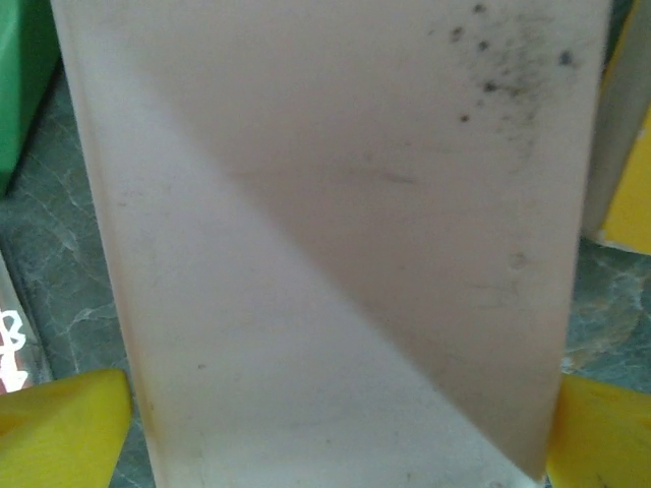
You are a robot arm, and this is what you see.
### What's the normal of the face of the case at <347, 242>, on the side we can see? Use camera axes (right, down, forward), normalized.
[-0.06, 0.27, -0.96]

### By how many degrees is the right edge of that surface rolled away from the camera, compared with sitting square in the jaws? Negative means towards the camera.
-3

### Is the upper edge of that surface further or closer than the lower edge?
closer

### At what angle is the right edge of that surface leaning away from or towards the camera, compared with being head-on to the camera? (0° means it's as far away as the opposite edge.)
1° towards

